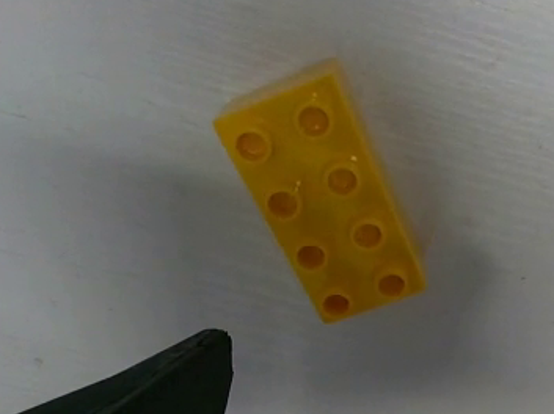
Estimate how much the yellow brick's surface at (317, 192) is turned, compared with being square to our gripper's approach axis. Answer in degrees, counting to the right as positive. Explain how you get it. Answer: Normal (right, down, forward): x=-0.15, y=0.37, z=-0.92
Fingers: x=0.16, y=-0.70, z=0.70
Result: 4
